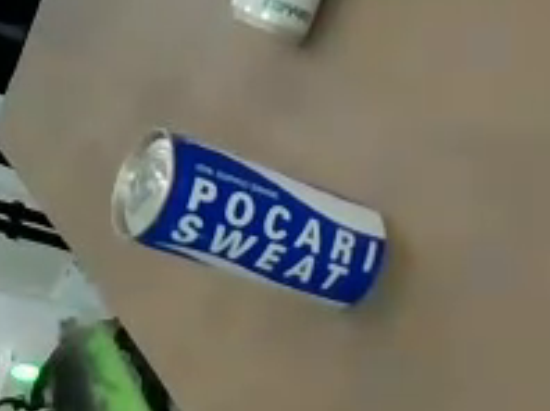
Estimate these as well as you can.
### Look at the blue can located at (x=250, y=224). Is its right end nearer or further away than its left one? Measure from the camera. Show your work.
Ends: right (x=383, y=270); left (x=117, y=178)
Axis, left to right (right, down, forward): x=0.82, y=0.29, z=0.50
Result: further away

